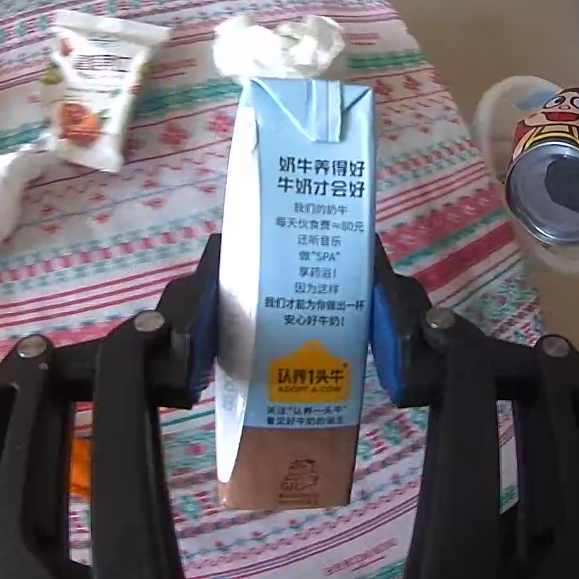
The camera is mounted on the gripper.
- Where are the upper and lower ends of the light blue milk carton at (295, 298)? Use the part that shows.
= (308, 79) and (279, 512)
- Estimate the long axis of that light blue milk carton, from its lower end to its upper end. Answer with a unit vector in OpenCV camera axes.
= (0.06, -0.99, -0.09)
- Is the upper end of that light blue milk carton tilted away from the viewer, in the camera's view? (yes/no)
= no
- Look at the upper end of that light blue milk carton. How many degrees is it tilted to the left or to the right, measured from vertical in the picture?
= right by 4°
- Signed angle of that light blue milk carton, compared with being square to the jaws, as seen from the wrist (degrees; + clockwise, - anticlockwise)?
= 4
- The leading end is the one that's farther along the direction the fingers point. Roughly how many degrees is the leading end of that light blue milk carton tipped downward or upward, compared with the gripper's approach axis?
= up by 59°
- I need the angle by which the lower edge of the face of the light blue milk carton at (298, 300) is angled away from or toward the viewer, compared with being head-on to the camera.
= away by 7°
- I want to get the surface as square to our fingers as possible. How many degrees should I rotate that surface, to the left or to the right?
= turn it left by 6°
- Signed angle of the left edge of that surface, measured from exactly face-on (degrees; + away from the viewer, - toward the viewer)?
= -7
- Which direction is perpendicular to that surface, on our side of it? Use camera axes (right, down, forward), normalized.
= (0.10, 0.10, -0.99)
